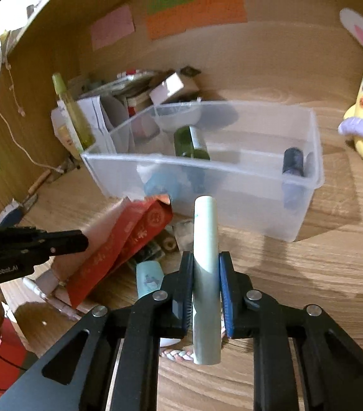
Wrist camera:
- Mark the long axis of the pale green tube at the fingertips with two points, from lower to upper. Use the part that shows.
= (207, 365) and (205, 195)
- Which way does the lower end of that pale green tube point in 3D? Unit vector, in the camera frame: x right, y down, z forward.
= (-0.05, 0.86, -0.50)
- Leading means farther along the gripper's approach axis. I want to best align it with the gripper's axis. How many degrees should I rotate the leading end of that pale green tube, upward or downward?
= Turn it 46 degrees down.
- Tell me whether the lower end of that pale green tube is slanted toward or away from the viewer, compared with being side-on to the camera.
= Toward.
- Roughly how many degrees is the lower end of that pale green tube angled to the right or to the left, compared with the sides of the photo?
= 1 degree right.
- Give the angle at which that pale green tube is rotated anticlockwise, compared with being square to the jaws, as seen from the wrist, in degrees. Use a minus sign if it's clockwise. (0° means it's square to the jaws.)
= 1
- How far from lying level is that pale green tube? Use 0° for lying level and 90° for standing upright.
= 15 degrees.
